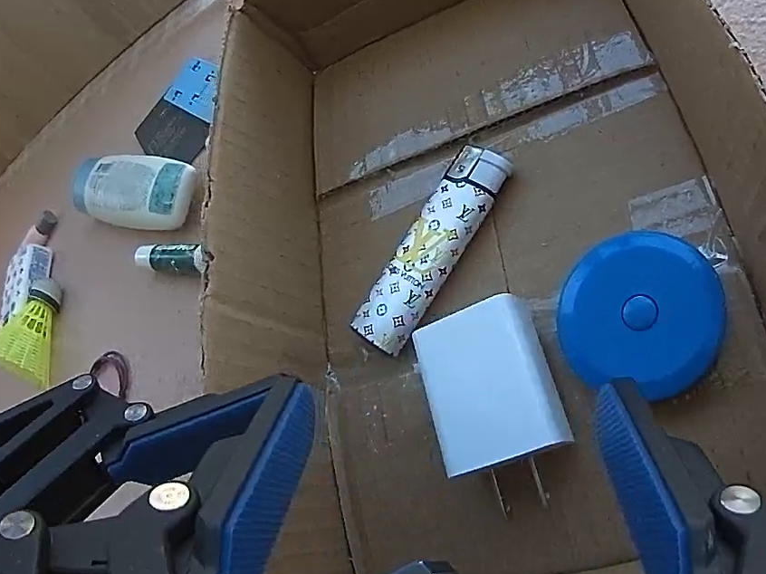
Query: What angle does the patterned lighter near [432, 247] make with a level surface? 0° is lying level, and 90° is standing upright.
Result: 1°
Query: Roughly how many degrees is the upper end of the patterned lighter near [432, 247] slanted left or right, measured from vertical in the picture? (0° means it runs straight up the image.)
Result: right by 32°
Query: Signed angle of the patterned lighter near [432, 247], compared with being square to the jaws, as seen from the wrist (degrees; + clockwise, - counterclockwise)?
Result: 34
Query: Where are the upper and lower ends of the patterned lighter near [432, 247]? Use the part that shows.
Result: [494, 149] and [370, 345]
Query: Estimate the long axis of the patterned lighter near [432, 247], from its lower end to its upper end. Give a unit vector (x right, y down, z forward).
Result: [0.53, -0.84, -0.04]
